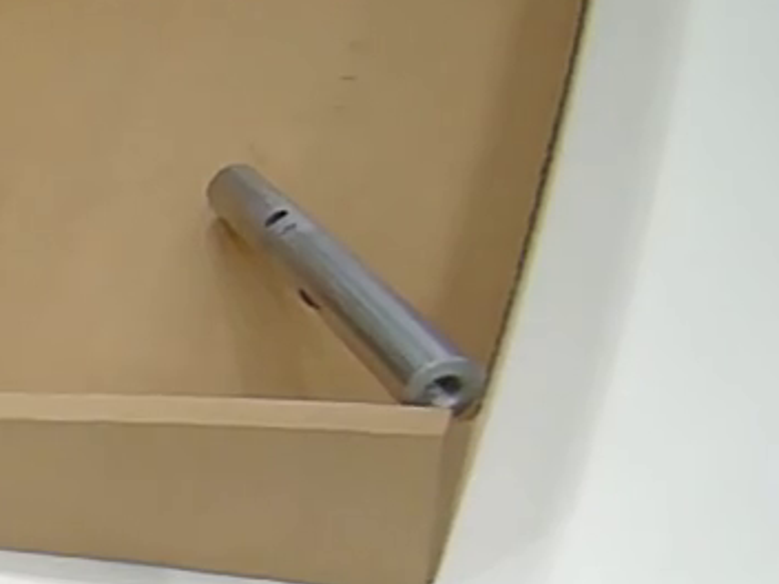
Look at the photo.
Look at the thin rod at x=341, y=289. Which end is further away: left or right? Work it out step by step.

Ends: left x=218, y=173; right x=466, y=413
Axis, right to left (right, down, forward): (-0.38, -0.40, 0.83)
Result: The left end.

